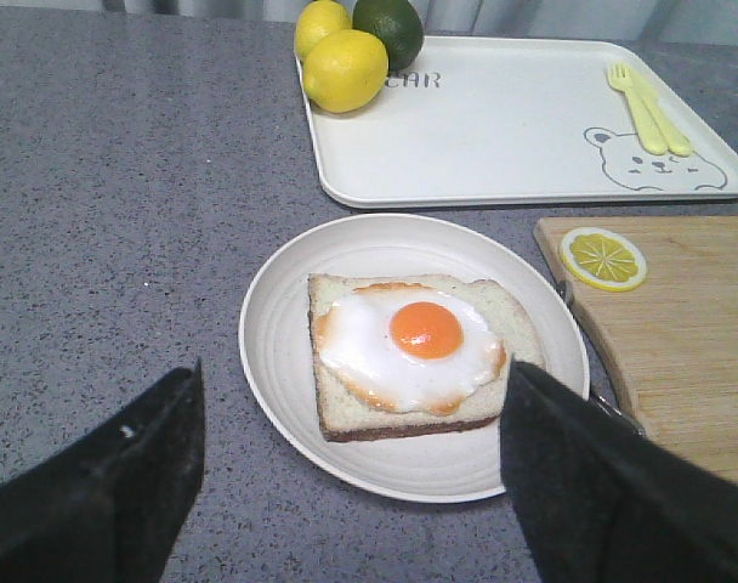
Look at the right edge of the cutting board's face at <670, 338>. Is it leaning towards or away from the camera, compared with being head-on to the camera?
away
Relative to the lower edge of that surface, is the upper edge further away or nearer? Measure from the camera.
further away
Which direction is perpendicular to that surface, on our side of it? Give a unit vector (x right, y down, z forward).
[0.16, -0.65, -0.74]
